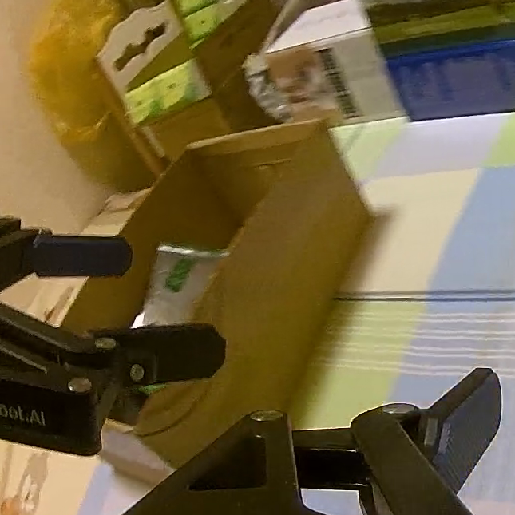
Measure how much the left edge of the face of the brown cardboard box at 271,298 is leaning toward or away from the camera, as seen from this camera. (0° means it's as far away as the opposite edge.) 47° toward.
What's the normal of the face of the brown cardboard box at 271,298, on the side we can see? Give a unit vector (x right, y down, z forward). (0.72, -0.01, -0.70)
